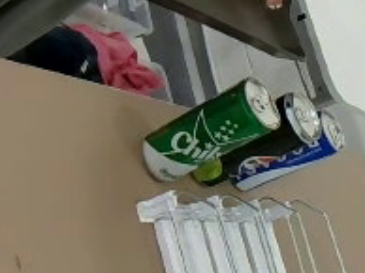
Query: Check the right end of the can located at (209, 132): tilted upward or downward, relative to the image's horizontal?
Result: up
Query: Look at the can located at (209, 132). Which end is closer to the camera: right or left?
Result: right
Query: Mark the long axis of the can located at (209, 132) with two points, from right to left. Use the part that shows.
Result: (272, 99) and (147, 166)
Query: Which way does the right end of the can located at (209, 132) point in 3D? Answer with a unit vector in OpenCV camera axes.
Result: (0.75, -0.41, -0.51)
